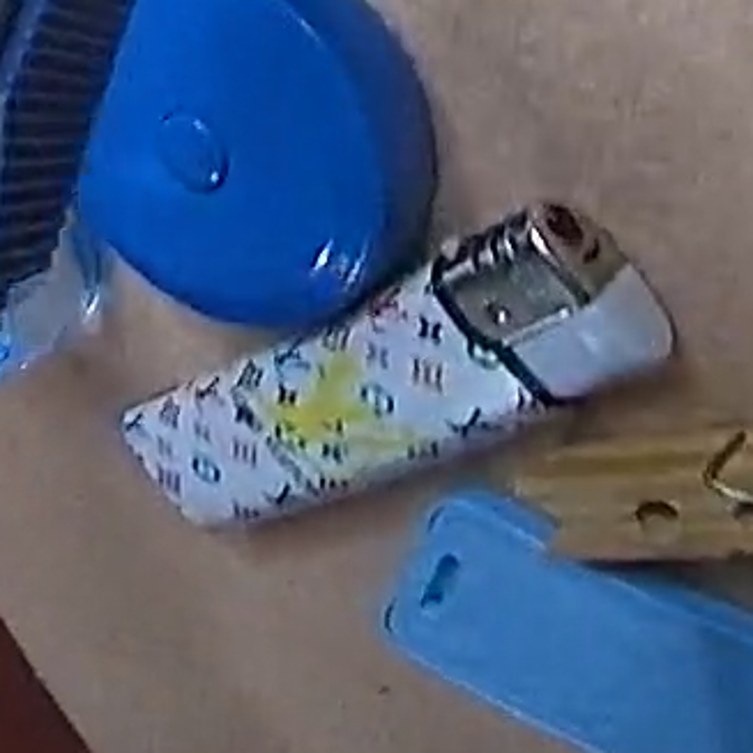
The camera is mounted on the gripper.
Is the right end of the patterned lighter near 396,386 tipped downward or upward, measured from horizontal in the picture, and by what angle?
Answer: 25° up
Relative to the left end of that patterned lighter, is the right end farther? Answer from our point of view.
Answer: no
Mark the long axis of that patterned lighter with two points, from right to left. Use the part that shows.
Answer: 636,261 and 147,491
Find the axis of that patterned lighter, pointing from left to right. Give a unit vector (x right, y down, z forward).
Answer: x=0.63, y=-0.34, z=-0.69
